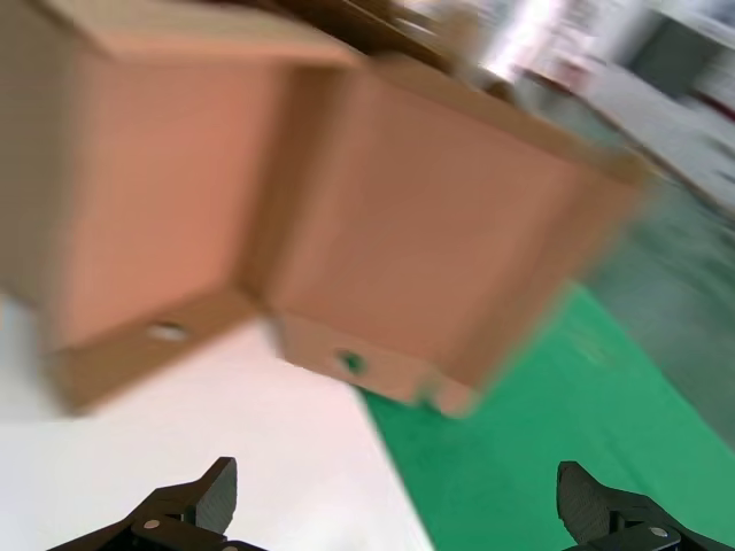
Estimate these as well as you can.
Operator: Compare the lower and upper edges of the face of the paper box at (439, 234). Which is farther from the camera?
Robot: lower
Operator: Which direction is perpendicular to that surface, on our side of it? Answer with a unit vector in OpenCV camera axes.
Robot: (-0.21, 0.51, -0.83)
